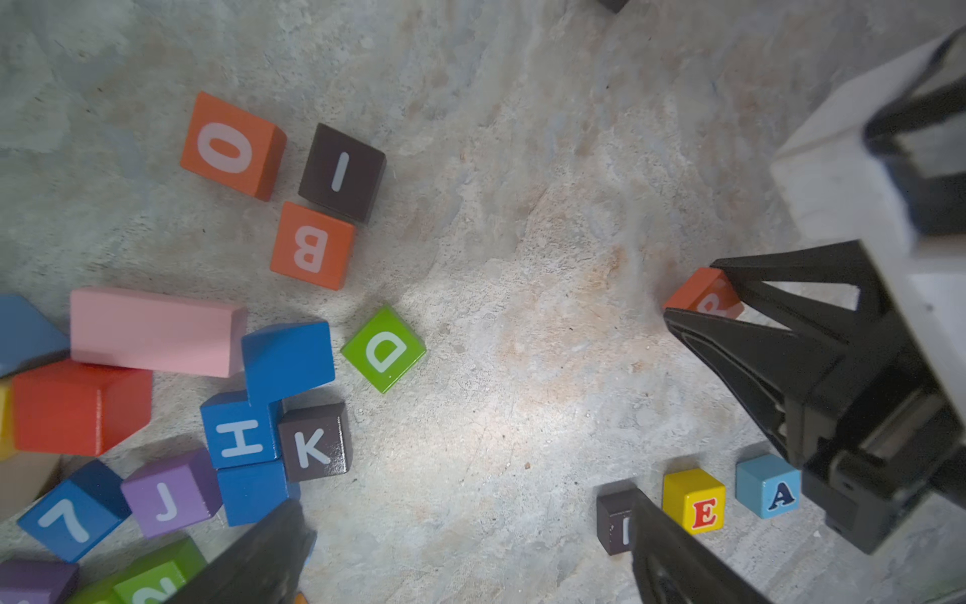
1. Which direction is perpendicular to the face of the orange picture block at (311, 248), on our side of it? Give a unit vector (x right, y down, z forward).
[0.19, 0.16, -0.97]
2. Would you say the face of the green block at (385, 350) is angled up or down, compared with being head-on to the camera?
Down
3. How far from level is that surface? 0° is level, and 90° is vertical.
1°
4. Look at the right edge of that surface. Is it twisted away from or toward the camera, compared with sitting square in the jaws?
Away from the camera
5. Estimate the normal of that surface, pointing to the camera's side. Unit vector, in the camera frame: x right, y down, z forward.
[0.22, 0.14, -0.97]
